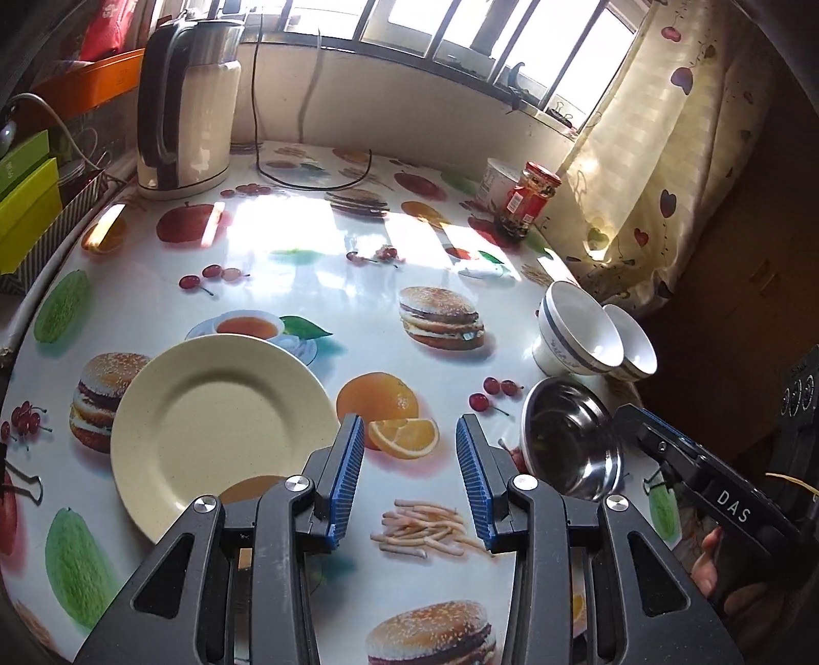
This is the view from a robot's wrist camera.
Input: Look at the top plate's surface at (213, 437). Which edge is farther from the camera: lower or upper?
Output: upper
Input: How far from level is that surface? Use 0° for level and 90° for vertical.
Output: 2°
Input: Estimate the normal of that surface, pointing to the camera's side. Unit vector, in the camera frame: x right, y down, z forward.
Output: (0.31, -0.59, -0.74)
